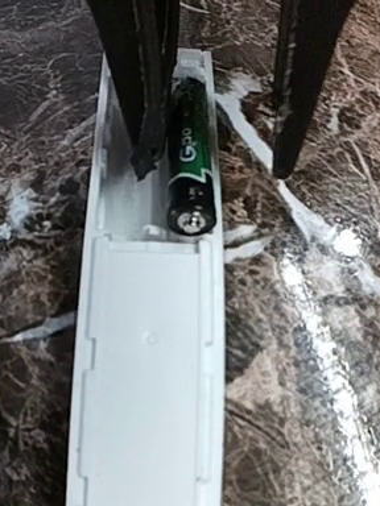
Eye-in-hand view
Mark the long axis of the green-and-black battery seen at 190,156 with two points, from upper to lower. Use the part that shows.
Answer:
188,78 and 191,235
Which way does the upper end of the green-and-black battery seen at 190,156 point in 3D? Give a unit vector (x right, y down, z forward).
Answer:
[0.01, -0.88, 0.47]
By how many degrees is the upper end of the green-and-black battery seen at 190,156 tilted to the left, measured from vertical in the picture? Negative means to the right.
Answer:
1
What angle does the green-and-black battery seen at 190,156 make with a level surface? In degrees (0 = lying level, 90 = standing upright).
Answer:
5°
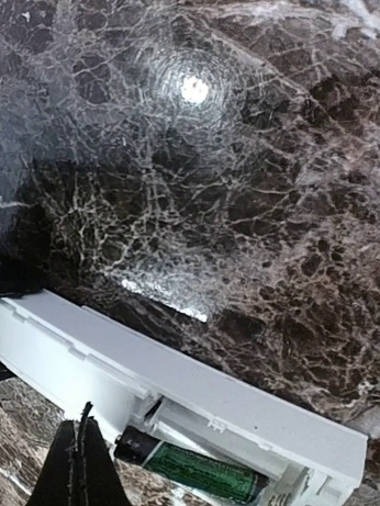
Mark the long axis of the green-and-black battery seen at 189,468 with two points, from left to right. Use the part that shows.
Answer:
116,440 and 264,492
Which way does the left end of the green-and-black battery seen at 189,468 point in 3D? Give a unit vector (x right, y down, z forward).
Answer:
[-0.96, -0.25, 0.16]
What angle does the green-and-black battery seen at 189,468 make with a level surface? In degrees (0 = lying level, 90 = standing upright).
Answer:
14°
